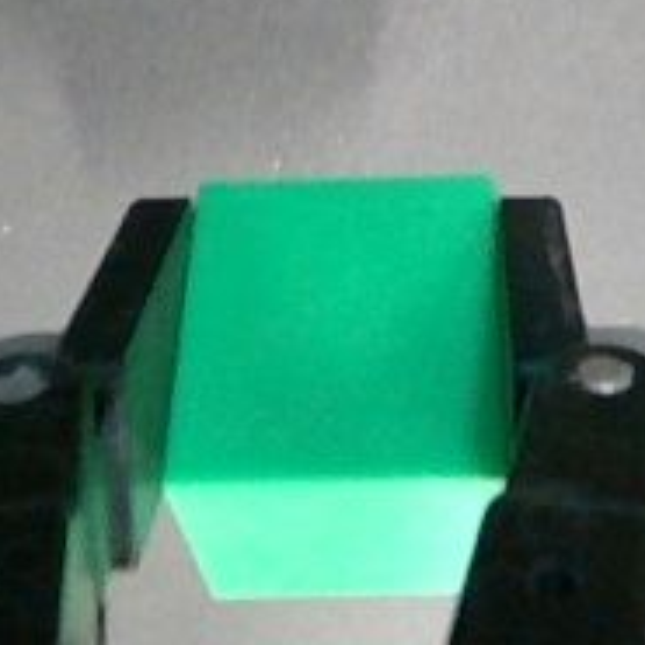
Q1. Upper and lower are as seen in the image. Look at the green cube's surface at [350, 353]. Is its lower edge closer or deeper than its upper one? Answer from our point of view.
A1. closer

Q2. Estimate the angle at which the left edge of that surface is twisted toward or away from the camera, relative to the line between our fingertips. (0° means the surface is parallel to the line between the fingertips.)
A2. 3 deg away from the camera

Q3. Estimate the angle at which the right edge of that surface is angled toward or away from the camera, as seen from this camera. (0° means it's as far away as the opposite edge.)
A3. 8 deg toward the camera

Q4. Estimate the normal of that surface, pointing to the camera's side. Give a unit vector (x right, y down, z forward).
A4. (-0.14, -0.48, -0.87)

